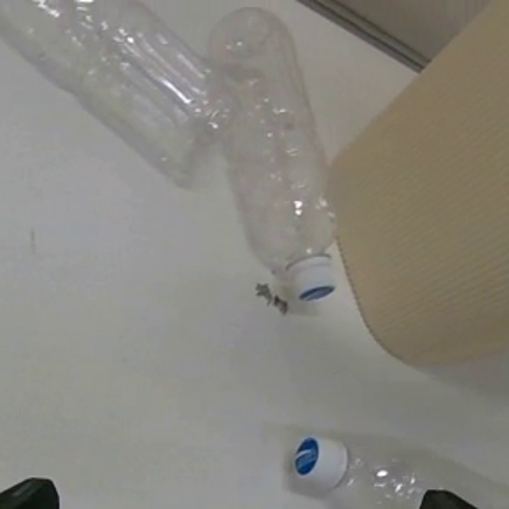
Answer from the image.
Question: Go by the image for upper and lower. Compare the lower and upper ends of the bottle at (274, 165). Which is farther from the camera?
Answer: Upper.

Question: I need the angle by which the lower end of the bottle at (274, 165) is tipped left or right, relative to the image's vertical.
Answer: 13 degrees right.

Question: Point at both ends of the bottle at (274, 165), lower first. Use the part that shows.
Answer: (305, 301) and (239, 10)

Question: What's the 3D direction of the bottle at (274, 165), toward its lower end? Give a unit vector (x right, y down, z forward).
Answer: [0.19, 0.88, -0.43]

